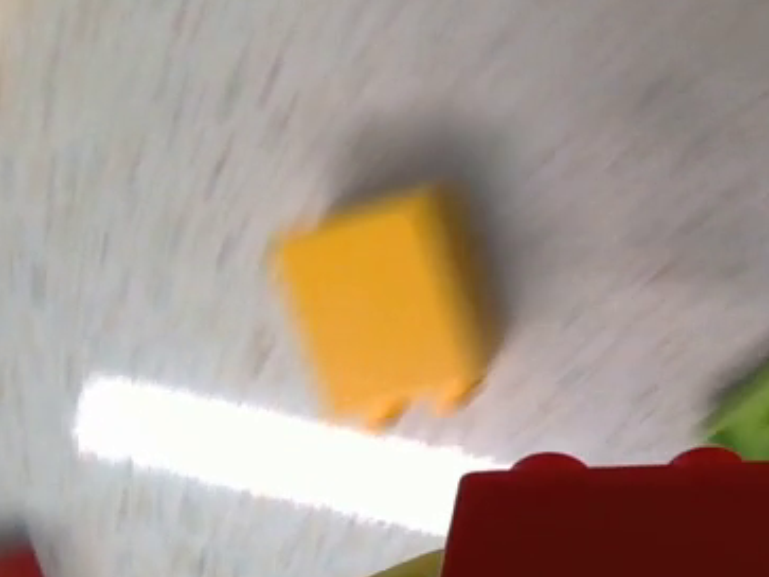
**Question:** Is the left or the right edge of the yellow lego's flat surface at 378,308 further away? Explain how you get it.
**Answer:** Normal (right, down, forward): (-0.29, 0.19, -0.94)
Result: left

